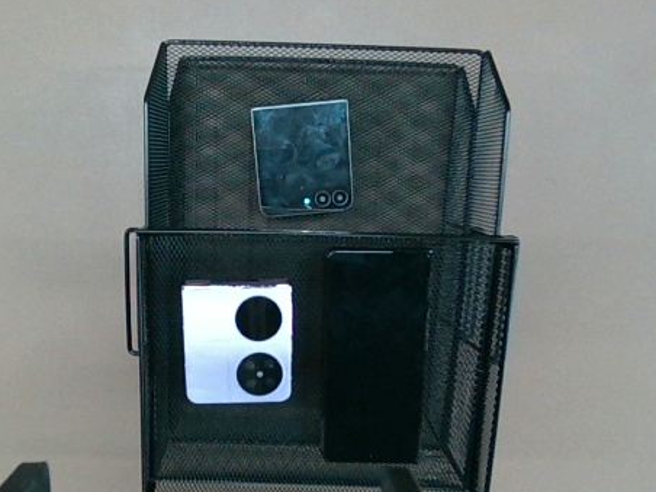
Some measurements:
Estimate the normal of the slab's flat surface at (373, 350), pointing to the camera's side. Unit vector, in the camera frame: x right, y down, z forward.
(0.14, 0.17, -0.98)
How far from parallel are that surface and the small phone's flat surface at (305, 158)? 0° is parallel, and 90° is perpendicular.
2°
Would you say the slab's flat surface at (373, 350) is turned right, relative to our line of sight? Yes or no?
yes
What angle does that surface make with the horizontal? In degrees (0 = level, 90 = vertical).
2°
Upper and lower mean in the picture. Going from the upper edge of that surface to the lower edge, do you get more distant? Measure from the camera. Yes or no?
yes
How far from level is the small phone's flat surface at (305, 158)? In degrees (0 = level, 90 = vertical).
1°
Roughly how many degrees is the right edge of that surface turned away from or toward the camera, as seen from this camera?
5° away
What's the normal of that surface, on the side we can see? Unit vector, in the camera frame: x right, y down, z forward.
(0.12, 0.13, -0.98)
